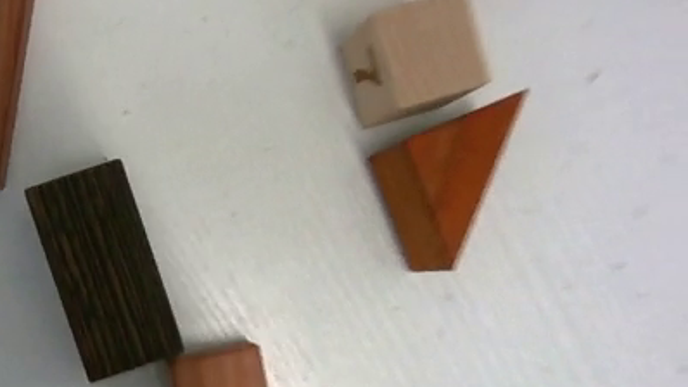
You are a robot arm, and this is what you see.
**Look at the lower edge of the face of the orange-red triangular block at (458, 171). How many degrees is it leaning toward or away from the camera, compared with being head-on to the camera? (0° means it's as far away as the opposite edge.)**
Toward the camera by 9 degrees

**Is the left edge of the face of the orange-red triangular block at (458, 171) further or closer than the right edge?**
Closer

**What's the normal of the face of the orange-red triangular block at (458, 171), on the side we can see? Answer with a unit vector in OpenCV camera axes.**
[0.33, -0.12, -0.94]

